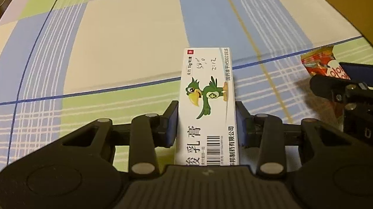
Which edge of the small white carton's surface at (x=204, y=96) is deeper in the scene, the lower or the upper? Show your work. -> Normal (right, down, forward): x=-0.09, y=-0.45, z=-0.89
Result: the upper edge
